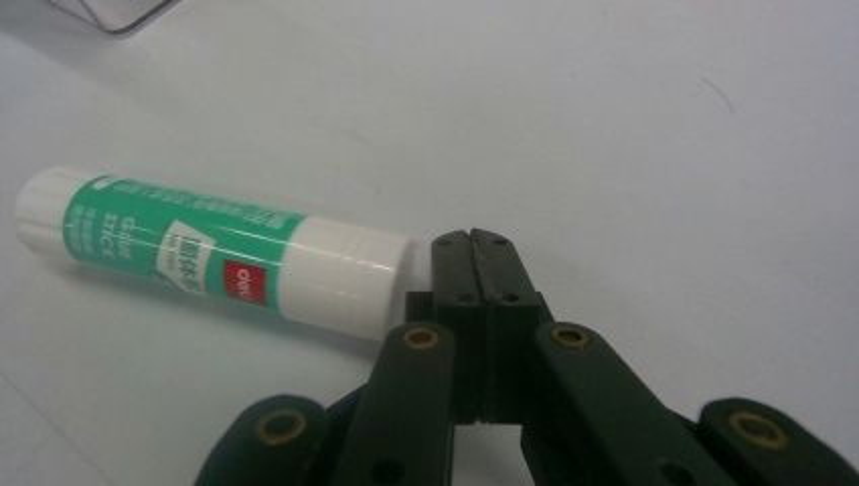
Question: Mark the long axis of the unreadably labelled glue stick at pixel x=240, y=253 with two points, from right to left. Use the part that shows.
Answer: x=404, y=296 and x=19, y=195

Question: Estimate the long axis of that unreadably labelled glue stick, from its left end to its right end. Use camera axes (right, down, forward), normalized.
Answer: (0.96, 0.24, -0.12)

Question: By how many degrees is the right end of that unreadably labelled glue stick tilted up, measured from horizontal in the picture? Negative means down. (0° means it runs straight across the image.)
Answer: -15

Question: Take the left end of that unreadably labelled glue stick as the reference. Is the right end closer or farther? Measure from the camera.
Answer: closer

